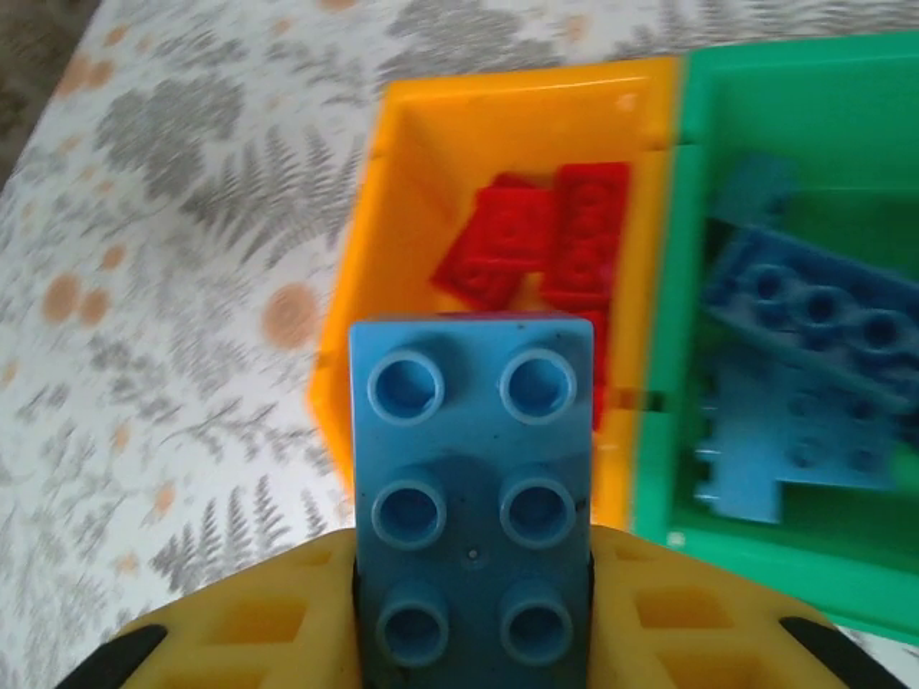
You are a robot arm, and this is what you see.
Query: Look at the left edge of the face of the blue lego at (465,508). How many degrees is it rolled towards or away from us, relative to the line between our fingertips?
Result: away from us by 1°
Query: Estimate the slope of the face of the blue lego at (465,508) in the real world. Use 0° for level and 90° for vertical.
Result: 27°
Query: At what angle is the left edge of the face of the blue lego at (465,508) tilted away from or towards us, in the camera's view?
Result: away from us by 1°
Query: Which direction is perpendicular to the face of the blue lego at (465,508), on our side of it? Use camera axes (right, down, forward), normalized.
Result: x=-0.03, y=0.05, z=-1.00
